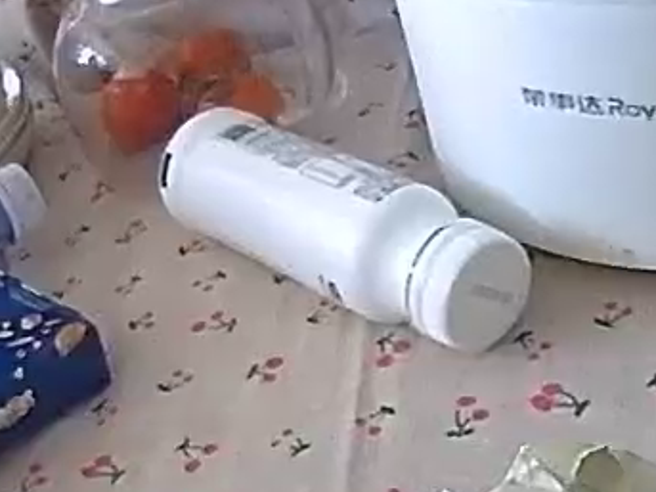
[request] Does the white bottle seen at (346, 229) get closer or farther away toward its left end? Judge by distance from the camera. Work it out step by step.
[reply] Ends: left (167, 144); right (524, 318)
Axis, right to left (right, down, forward): x=-0.65, y=-0.33, z=0.69
Result: Farther away.
